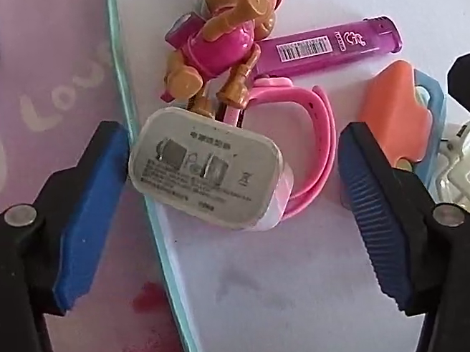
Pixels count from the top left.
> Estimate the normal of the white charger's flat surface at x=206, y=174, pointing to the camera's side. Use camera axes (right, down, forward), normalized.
x=-0.19, y=-0.01, z=-0.98
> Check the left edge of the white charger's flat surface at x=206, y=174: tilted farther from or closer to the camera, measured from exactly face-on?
Farther
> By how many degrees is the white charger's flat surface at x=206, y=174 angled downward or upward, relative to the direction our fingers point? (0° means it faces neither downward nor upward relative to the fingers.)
36 degrees up
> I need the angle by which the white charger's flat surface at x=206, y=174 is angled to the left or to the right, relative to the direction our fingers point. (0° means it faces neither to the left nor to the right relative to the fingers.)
15 degrees left
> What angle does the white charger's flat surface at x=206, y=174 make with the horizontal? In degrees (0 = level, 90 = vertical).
26 degrees
